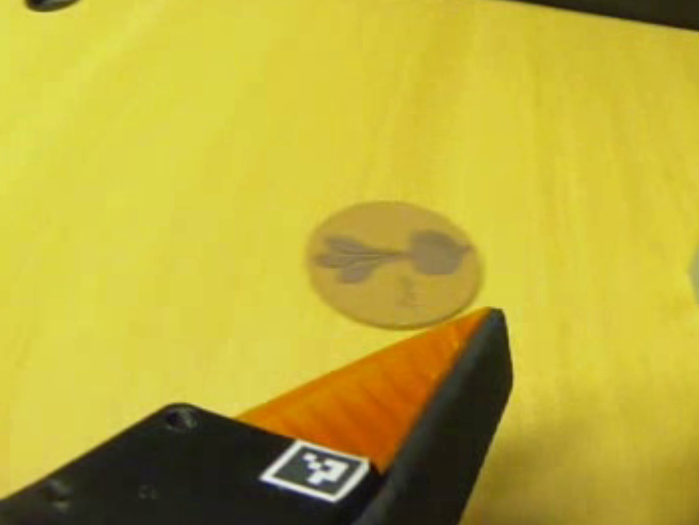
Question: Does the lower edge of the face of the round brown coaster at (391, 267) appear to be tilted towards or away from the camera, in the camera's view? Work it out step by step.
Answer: Normal (right, down, forward): [0.03, -0.60, -0.80]
Result: towards

